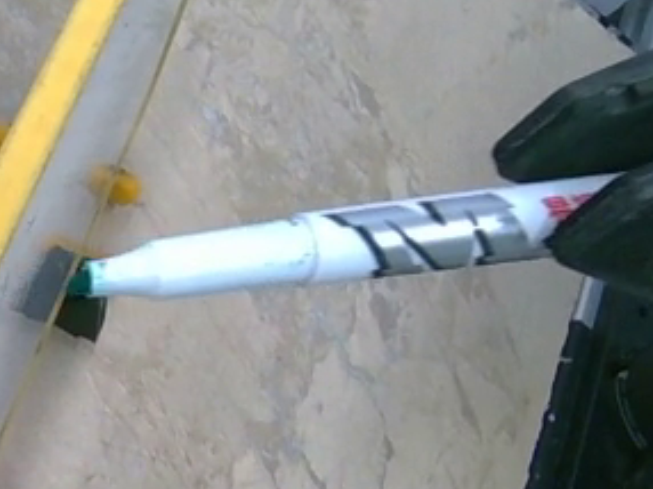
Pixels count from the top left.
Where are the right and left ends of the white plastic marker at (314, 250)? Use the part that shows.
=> (614, 210) and (68, 283)
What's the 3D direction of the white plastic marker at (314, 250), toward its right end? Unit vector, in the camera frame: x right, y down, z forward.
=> [0.90, -0.09, 0.42]
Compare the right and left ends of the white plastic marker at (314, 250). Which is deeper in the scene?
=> The right end.
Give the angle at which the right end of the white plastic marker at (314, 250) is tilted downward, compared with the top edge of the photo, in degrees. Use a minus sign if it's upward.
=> -8
